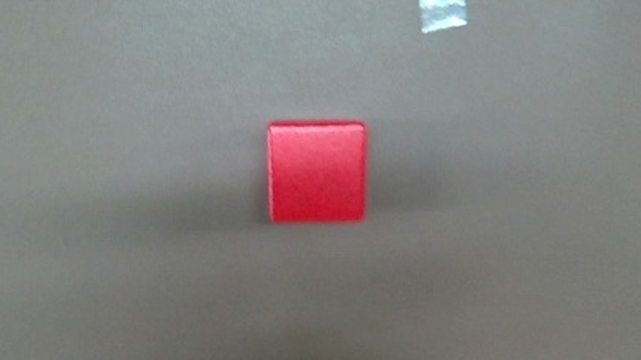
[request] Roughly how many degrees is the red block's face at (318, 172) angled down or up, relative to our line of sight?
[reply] 5° down
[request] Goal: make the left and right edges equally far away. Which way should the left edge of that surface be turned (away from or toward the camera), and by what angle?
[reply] Turn it 4° away from the camera
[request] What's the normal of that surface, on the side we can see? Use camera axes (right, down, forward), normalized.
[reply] [0.07, 0.09, -0.99]
